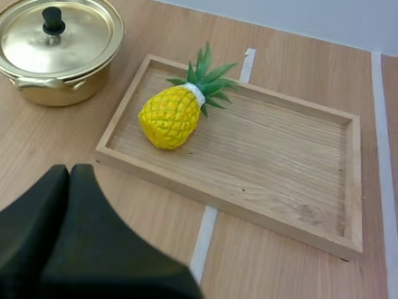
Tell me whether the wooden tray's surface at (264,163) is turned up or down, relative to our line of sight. up
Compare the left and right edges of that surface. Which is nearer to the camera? the left edge
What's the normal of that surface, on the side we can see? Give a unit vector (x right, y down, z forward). (0.18, -0.50, -0.85)
